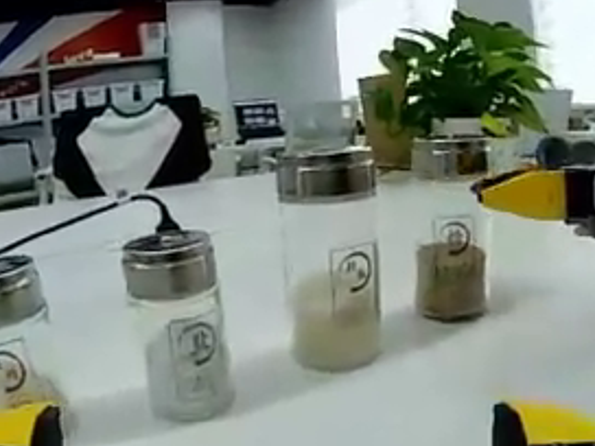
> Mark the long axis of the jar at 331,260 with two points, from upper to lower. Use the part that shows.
322,149 and 339,370
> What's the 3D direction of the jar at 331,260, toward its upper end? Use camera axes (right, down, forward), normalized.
x=-0.09, y=-0.98, z=-0.16
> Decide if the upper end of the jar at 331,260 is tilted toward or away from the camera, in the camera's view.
toward
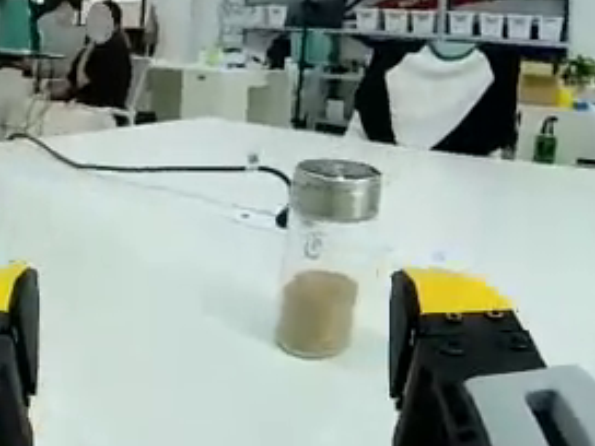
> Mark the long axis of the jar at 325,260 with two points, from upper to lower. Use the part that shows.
339,161 and 306,358
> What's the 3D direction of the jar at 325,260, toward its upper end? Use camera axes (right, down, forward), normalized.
x=0.11, y=-0.94, z=-0.33
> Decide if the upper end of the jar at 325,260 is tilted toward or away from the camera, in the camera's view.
toward
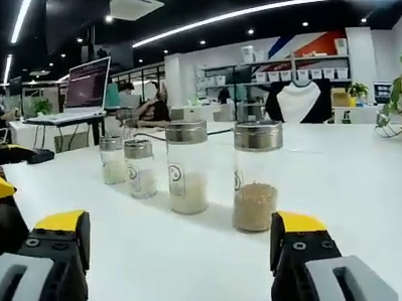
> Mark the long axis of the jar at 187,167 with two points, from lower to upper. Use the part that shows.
188,213 and 186,121
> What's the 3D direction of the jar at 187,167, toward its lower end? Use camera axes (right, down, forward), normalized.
x=0.02, y=0.98, z=0.18
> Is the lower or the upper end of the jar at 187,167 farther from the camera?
lower
